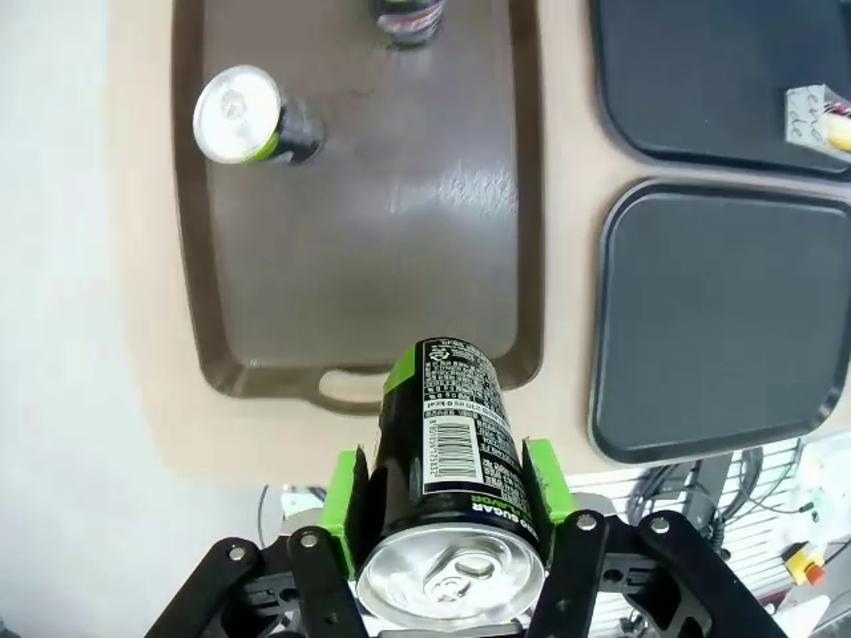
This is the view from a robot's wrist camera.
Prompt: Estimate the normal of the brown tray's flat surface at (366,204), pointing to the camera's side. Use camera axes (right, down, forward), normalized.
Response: x=0.00, y=0.29, z=-0.96

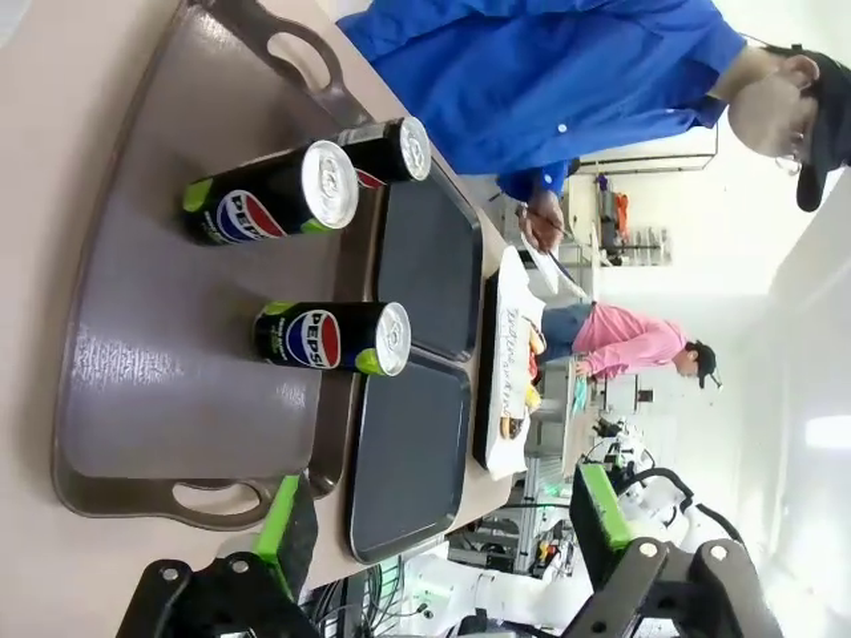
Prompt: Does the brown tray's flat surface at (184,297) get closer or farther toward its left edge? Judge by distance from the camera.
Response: closer

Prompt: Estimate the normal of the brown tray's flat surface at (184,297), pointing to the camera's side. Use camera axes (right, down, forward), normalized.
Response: x=0.90, y=0.01, z=-0.43

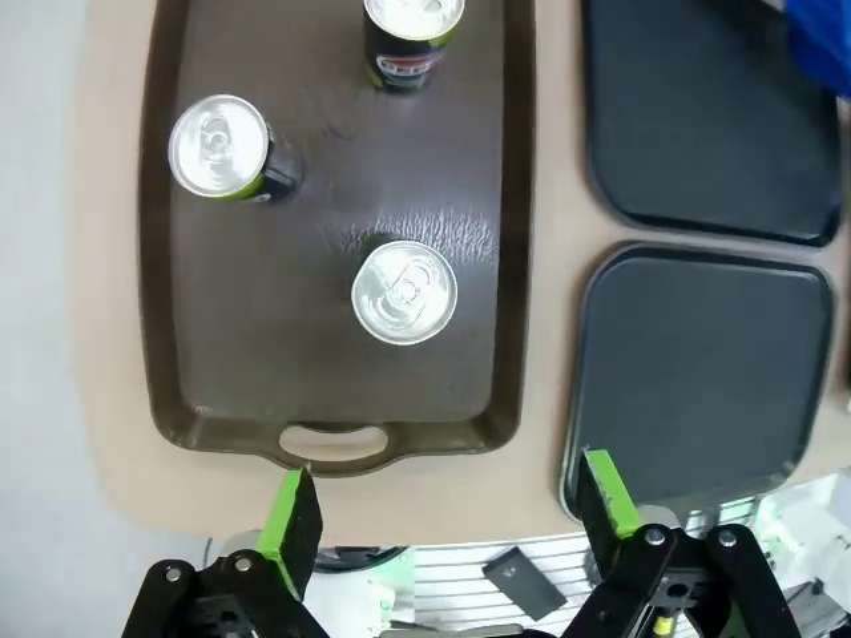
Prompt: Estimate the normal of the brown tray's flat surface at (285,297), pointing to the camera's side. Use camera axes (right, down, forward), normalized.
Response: x=0.11, y=0.20, z=-0.97

